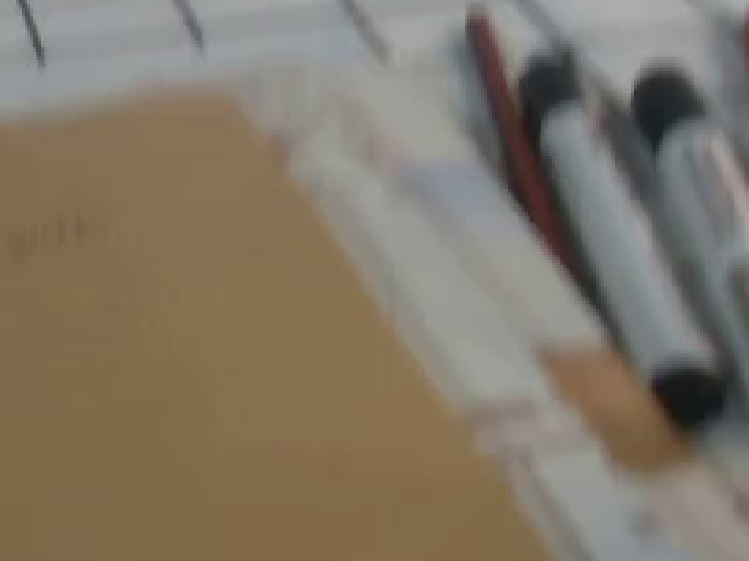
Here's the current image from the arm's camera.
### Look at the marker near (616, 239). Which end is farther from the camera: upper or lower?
upper

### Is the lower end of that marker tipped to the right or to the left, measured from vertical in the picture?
right

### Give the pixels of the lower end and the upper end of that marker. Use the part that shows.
(703, 422) and (531, 60)

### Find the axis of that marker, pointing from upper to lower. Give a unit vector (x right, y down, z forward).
(0.13, 0.54, -0.83)

